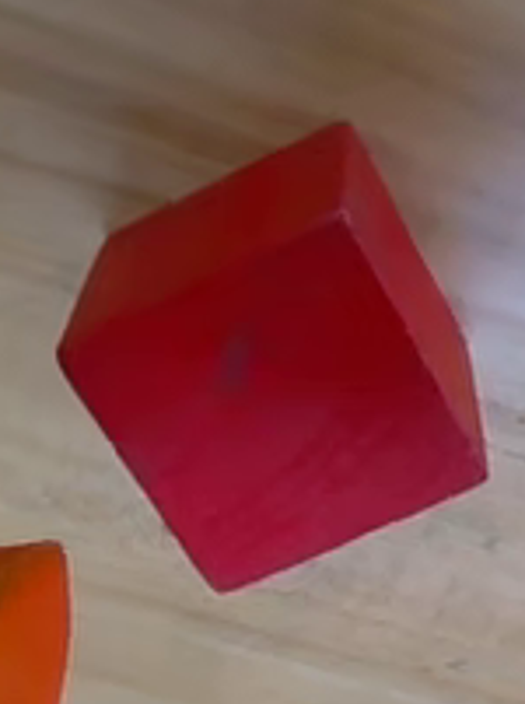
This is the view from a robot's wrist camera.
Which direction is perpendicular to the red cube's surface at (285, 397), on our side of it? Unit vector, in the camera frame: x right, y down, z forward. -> x=-0.07, y=0.39, z=-0.92
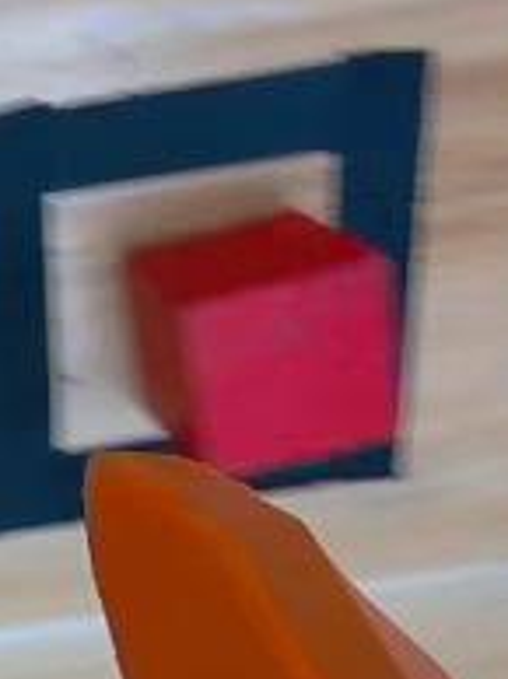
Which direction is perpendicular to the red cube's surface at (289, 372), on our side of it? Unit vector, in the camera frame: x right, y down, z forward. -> x=0.36, y=0.26, z=-0.90
